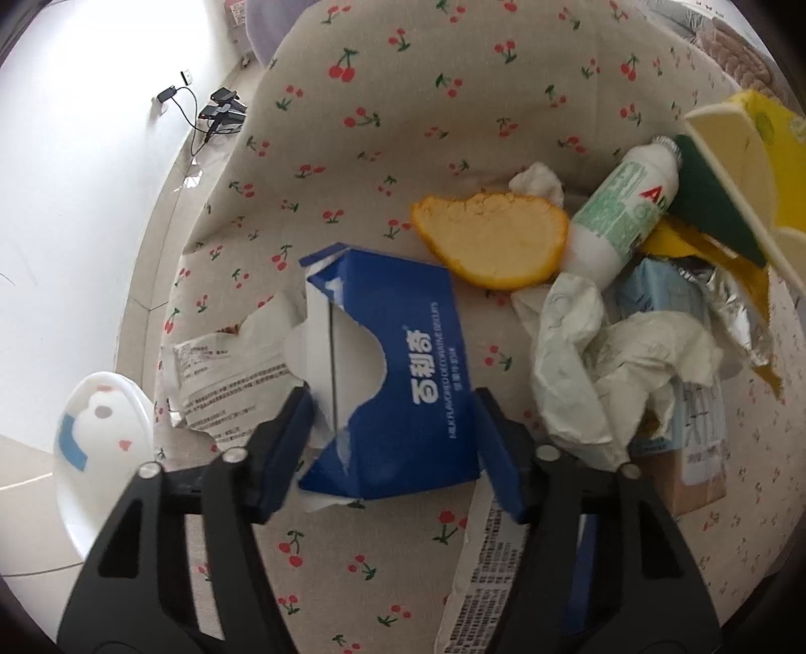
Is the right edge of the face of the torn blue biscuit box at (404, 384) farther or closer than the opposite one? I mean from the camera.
farther
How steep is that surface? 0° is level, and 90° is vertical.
27 degrees
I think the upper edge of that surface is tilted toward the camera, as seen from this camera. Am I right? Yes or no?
no
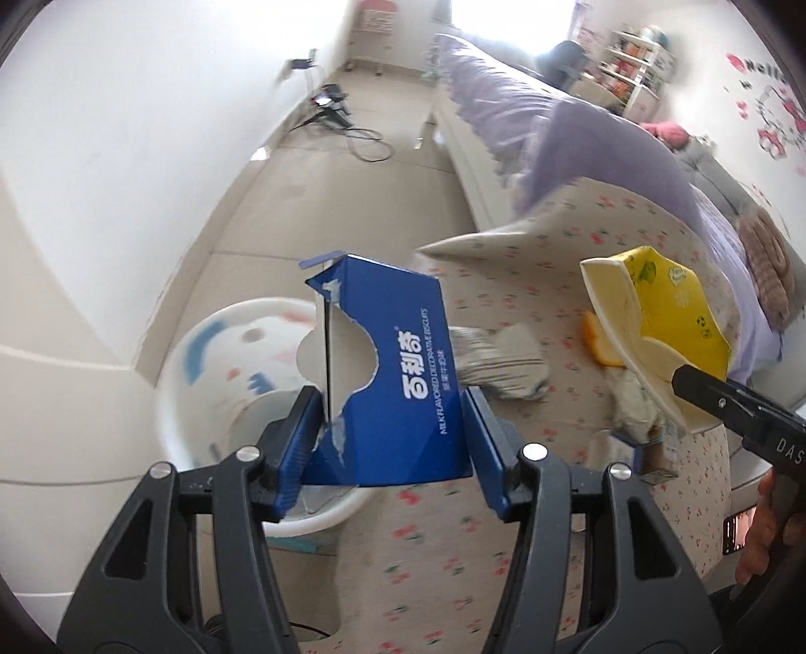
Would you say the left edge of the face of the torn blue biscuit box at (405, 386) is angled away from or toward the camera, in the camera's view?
toward
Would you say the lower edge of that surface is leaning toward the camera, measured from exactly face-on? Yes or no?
yes
